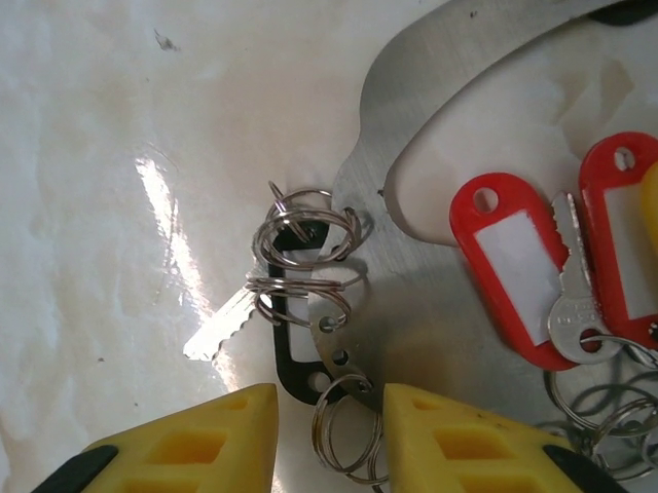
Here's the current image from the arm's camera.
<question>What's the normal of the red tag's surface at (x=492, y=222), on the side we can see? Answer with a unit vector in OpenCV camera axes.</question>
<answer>x=-0.15, y=-0.04, z=-0.99</answer>
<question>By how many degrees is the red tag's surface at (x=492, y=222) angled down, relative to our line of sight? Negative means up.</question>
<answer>-5</answer>
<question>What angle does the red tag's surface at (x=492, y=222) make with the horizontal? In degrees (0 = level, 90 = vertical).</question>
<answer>2°</answer>
